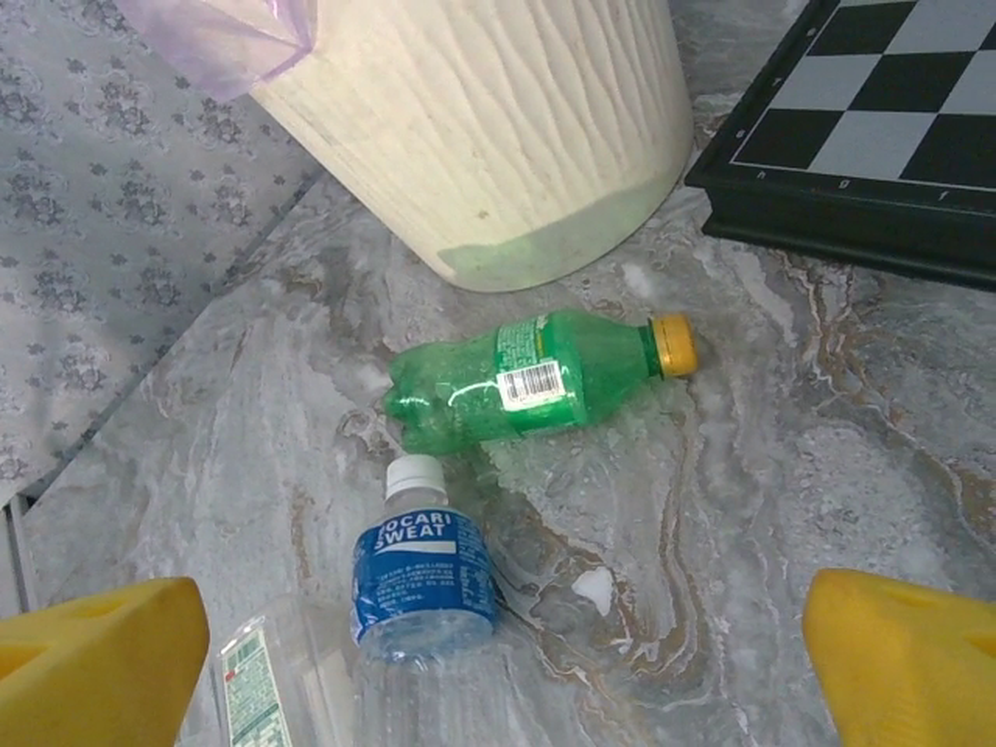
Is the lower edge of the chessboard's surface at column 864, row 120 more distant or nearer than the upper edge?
Nearer.
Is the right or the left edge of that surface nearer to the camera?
The right edge.
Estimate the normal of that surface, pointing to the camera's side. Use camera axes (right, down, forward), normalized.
[-0.48, -0.50, -0.71]
